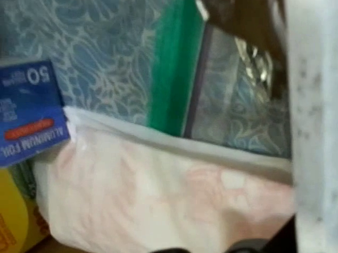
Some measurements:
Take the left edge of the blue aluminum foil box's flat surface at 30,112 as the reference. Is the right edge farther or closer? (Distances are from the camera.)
Farther.
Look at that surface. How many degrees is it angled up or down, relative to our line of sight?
Down by 3 deg.
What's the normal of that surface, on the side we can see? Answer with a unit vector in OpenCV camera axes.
x=0.79, y=0.07, z=-0.61
